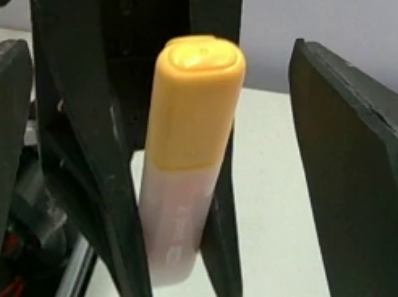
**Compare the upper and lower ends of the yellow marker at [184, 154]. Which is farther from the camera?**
lower

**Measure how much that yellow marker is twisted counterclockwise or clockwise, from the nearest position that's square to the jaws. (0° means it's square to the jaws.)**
clockwise by 6°

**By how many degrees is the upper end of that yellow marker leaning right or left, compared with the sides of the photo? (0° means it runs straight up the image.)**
right by 9°

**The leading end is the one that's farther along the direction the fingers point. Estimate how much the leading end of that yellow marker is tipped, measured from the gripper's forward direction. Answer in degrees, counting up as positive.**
74

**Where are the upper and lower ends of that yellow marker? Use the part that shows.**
[204, 35] and [162, 286]

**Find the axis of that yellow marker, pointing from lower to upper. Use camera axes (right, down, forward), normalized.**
[0.13, -0.65, -0.75]

